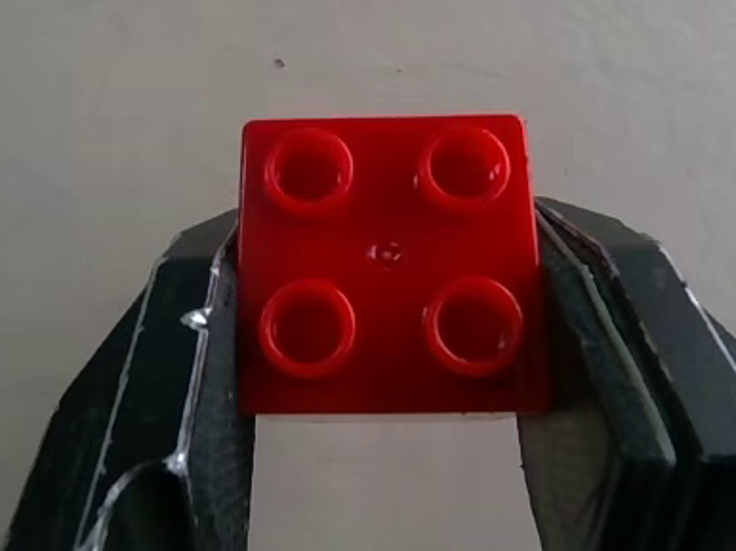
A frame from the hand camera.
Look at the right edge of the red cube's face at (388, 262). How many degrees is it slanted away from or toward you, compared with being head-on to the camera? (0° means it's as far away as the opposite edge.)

0 degrees

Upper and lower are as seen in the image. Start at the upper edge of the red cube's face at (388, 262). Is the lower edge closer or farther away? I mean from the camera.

closer

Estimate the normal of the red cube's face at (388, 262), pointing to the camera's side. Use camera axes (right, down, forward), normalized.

(-0.02, -0.16, -0.99)

